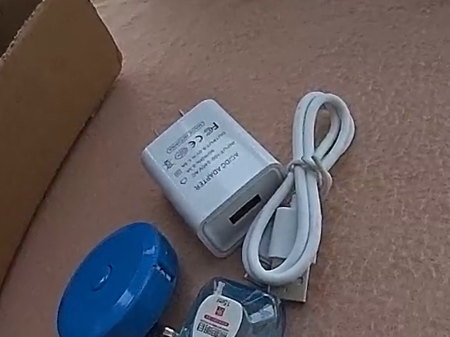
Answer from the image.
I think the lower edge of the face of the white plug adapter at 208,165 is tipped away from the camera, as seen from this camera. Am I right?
no
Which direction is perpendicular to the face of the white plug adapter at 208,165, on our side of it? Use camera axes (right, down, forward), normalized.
x=-0.38, y=-0.57, z=-0.72
